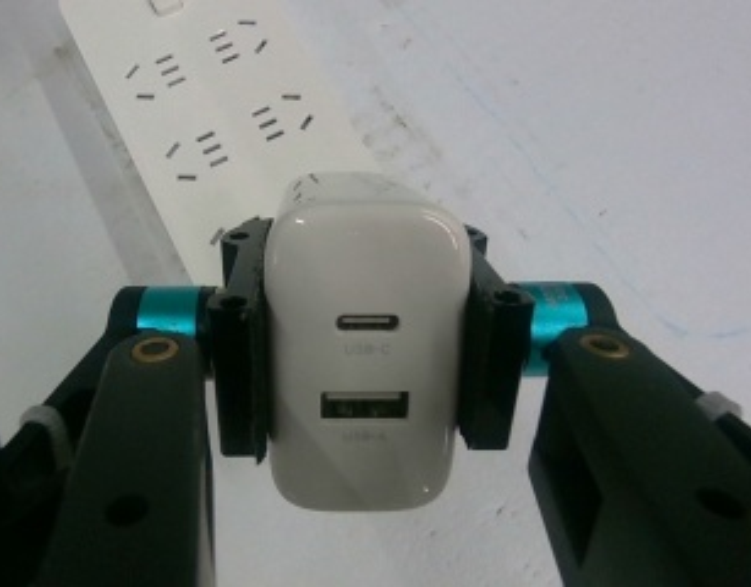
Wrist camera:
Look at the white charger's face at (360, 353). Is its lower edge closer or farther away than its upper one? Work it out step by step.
Normal (right, down, forward): (0.11, 0.27, -0.96)
Result: farther away
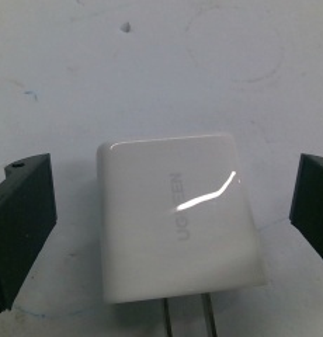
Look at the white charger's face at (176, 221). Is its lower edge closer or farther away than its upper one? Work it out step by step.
Normal (right, down, forward): (0.08, -0.40, -0.91)
Result: closer
